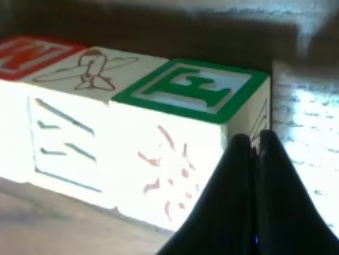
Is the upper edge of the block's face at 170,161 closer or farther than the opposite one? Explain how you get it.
Normal (right, down, forward): (-0.52, 0.38, -0.77)
Result: closer
